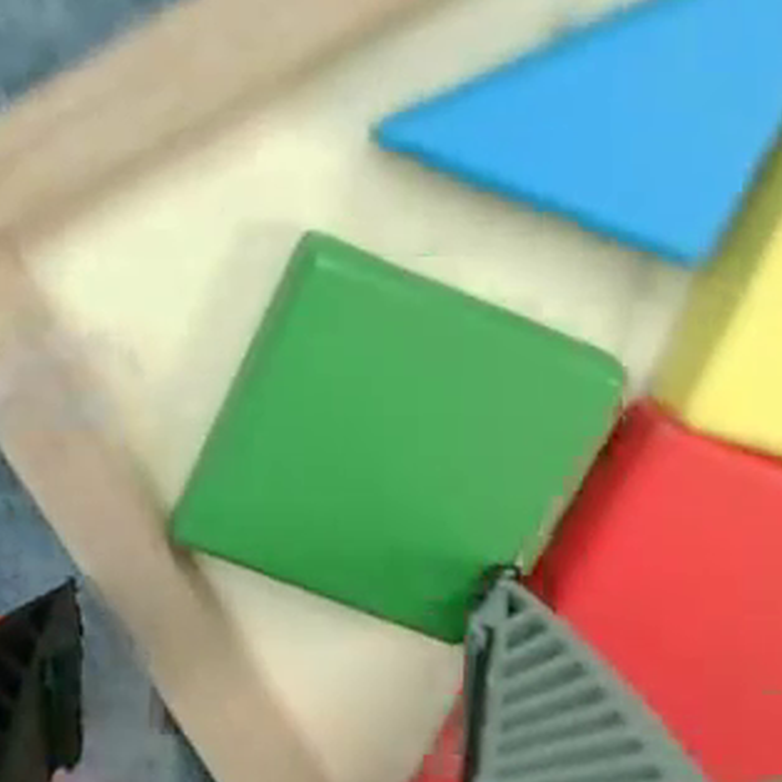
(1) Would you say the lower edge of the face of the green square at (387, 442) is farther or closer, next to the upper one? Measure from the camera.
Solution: Farther
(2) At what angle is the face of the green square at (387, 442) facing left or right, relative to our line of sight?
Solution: 9° right
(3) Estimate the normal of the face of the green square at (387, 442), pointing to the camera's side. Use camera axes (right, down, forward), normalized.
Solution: x=0.15, y=0.35, z=-0.93
